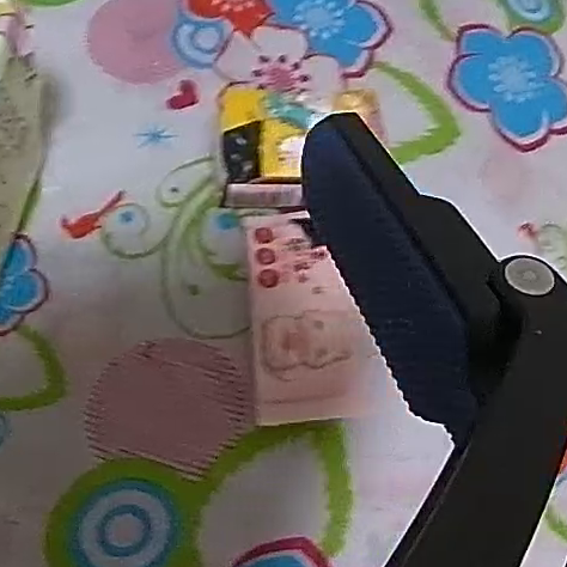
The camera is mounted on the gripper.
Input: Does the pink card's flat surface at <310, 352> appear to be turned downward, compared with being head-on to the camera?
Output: No.
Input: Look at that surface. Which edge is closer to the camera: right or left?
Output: Left.
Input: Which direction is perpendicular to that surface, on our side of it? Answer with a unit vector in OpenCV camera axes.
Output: x=0.14, y=-0.37, z=-0.92
